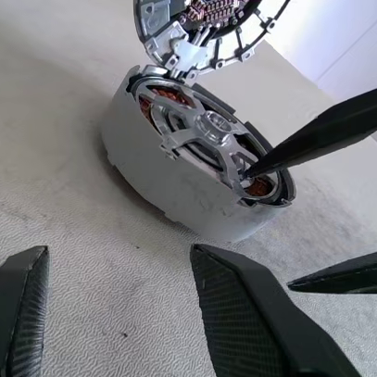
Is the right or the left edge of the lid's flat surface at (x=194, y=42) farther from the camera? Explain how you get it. Normal (right, down, forward): x=0.58, y=0.62, z=-0.53
Result: right
